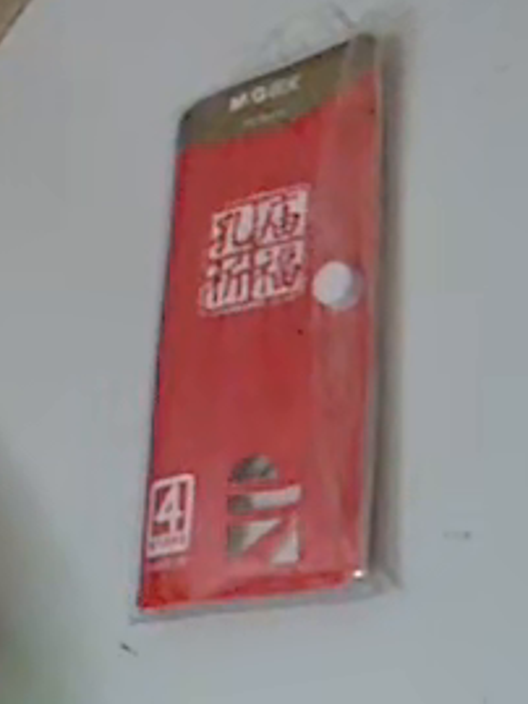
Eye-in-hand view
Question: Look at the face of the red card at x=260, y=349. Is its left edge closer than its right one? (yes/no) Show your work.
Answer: Normal (right, down, forward): [-0.63, -0.37, -0.68]
Result: no

